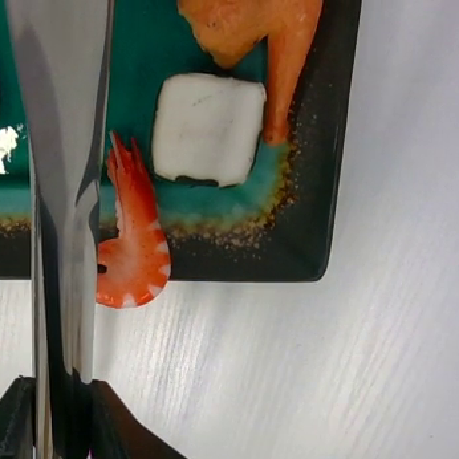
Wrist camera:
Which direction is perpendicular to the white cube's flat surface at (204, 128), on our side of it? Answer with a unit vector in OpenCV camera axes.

[0.03, 0.20, -0.98]

